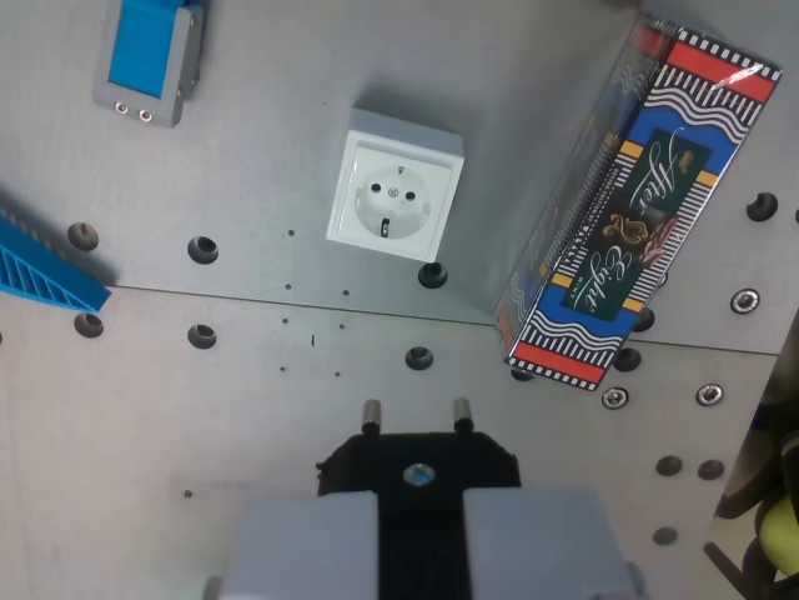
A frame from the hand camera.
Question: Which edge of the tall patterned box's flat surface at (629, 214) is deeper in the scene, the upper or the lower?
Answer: lower

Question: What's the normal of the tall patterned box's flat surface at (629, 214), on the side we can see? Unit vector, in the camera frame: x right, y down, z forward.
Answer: [0.01, 0.43, -0.90]

